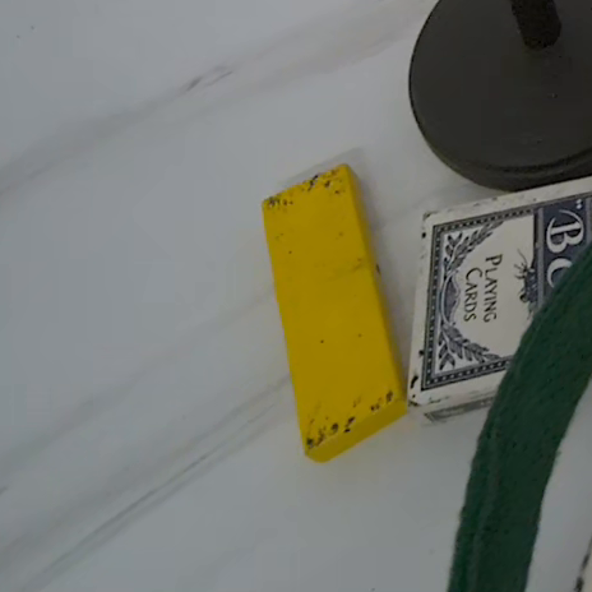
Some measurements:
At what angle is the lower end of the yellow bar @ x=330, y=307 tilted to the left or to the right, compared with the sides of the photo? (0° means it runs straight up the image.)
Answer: To the right by 12 degrees.
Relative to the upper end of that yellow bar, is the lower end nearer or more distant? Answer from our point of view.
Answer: Nearer.
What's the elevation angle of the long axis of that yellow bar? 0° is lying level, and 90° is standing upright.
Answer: 1 degree.
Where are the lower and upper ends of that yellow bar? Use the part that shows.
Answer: x=358, y=445 and x=303, y=177
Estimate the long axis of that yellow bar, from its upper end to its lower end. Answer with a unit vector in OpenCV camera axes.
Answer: (0.25, 0.87, -0.43)
